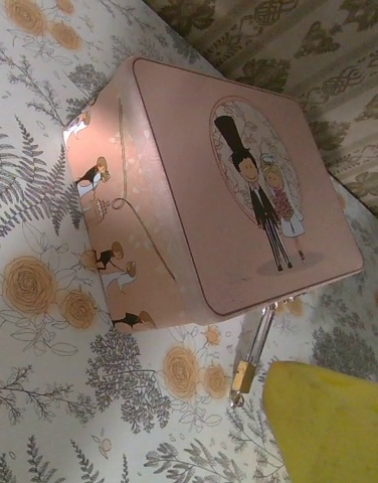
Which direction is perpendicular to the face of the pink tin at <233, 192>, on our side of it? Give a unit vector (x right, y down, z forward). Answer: (0.75, -0.29, -0.60)
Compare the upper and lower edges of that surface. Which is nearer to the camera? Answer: The lower edge.
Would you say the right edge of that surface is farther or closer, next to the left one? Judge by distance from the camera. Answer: Farther.
